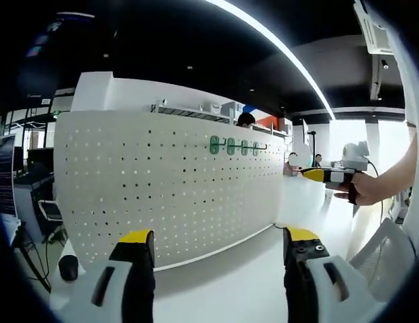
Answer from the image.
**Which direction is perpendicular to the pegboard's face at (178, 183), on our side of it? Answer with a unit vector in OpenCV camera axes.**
[0.53, 0.07, -0.84]

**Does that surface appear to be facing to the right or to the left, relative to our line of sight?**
Right.

